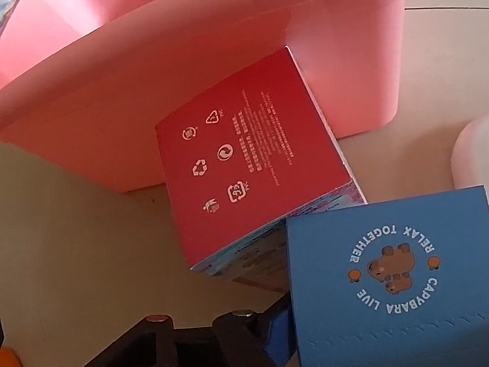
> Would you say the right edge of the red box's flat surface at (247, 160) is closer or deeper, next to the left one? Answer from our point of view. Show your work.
Normal (right, down, forward): [-0.44, -0.34, -0.83]
Result: Closer
